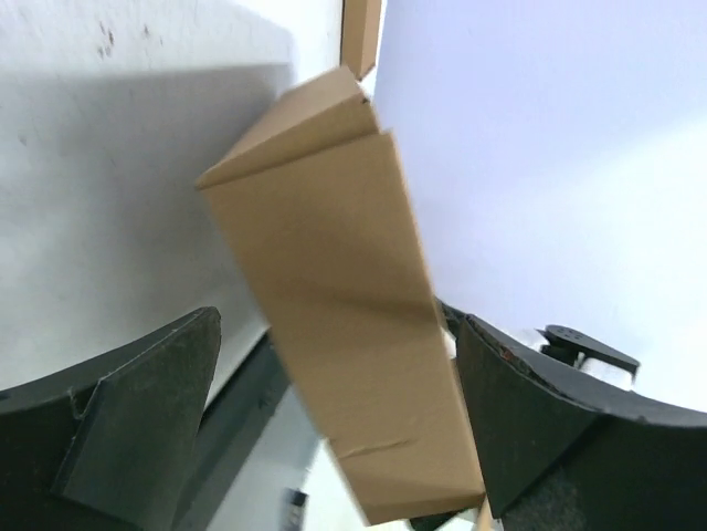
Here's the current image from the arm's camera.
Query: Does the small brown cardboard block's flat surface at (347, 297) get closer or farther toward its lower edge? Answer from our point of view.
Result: Farther
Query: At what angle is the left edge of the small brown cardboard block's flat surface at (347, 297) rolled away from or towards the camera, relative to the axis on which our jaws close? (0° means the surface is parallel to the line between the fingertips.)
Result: 0 degrees
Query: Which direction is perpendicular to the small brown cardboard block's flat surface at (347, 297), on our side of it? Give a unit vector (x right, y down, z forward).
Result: x=-0.01, y=0.47, z=-0.88
